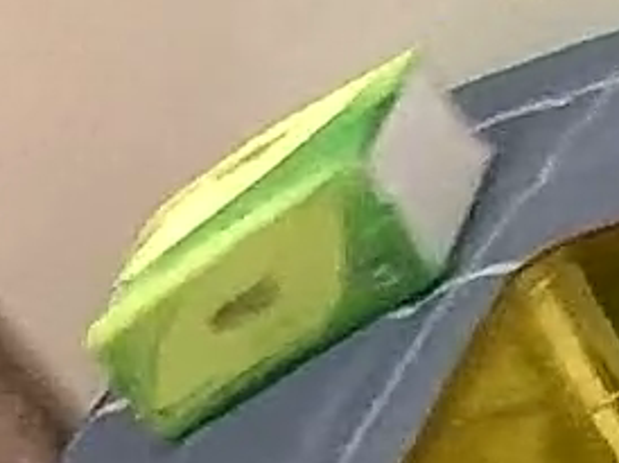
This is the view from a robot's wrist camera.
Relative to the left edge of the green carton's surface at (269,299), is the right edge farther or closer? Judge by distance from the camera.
closer

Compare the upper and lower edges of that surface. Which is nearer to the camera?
the upper edge

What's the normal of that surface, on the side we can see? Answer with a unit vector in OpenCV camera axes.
[-0.25, 0.48, -0.84]

